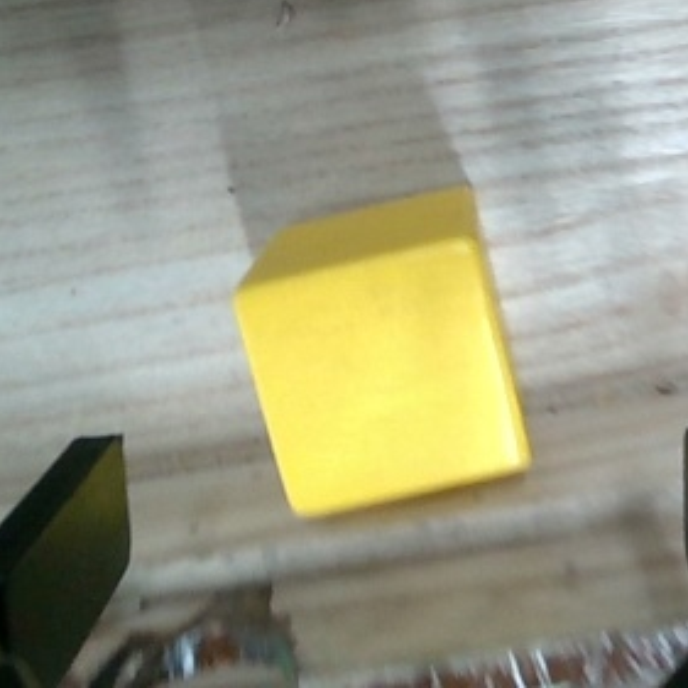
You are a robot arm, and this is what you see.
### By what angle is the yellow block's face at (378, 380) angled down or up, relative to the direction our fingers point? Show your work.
Normal (right, down, forward): [-0.15, 0.32, -0.94]
Fingers: [0.11, -0.35, 0.93]
Result: 2 degrees up

